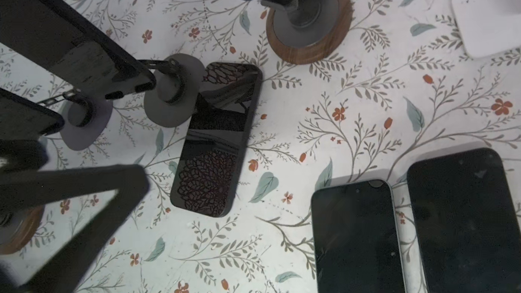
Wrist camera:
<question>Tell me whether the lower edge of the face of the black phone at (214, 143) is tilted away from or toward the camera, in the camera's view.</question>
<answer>toward the camera</answer>
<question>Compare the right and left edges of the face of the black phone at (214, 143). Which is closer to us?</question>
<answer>the right edge</answer>
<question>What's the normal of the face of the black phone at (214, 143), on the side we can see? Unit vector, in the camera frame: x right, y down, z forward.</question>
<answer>x=-0.55, y=-0.25, z=-0.79</answer>
